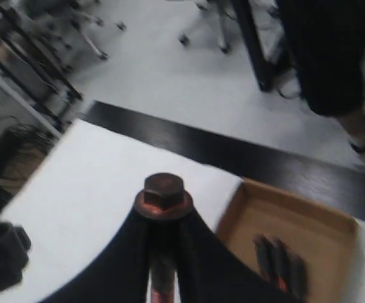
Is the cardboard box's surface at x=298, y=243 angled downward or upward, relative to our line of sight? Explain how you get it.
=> Normal (right, down, forward): [-0.39, -0.55, -0.74]
Result: up
